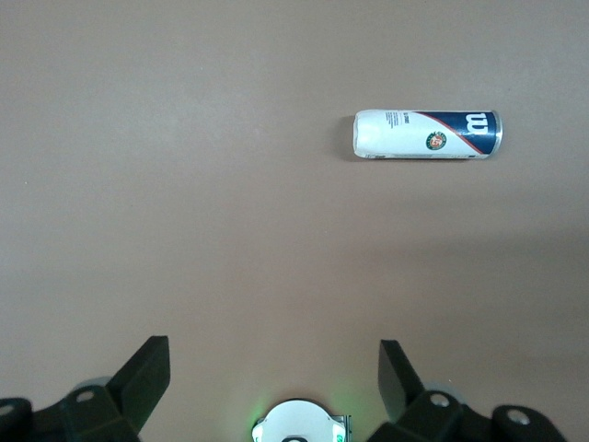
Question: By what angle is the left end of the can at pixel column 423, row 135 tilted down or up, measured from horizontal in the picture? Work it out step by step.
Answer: Ends: left column 353, row 134; right column 501, row 136
Result: up by 1°

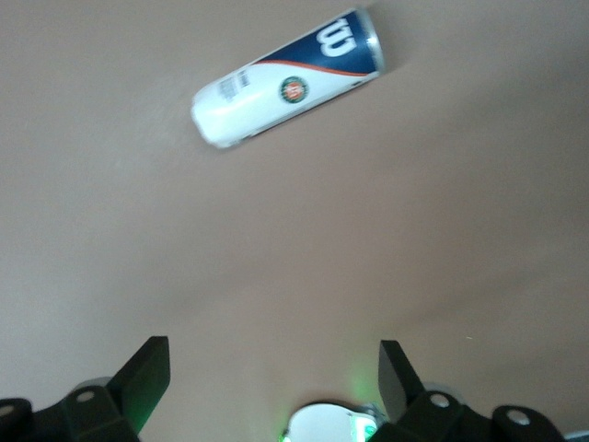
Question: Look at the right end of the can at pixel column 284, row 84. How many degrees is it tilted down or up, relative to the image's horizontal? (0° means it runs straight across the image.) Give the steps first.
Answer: Ends: right column 377, row 36; left column 198, row 129
Result: up by 27°

